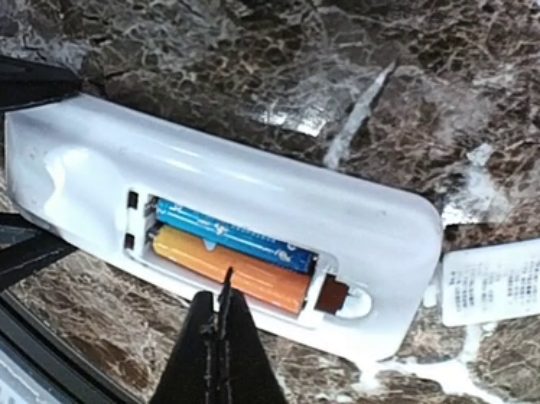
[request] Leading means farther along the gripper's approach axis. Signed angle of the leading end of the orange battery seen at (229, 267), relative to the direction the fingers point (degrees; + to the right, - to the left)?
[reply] -63
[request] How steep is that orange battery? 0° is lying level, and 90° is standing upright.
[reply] 2 deg.
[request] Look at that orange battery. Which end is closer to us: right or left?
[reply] The right end.
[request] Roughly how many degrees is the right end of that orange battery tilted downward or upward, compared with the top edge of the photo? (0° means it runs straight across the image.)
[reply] 22 deg downward.
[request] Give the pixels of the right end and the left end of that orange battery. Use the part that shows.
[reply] (305, 295) and (153, 235)
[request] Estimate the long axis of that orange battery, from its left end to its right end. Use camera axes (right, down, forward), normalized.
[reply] x=0.92, y=0.32, z=-0.22
